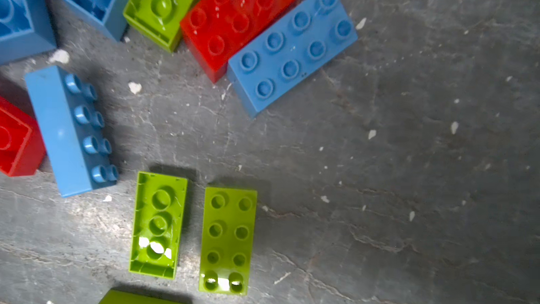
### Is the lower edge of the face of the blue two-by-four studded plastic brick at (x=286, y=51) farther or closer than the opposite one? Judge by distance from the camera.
Closer.

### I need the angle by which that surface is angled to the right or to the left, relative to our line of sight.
To the right by 15 deg.

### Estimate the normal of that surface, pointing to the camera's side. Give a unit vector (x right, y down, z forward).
(0.21, -0.08, -0.97)

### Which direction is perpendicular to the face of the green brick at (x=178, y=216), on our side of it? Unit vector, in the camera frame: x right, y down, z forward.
(0.24, -0.02, -0.97)

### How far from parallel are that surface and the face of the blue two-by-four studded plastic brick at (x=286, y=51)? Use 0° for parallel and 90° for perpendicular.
3 deg.

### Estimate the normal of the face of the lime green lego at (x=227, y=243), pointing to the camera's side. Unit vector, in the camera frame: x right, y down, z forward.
(0.23, -0.11, -0.97)

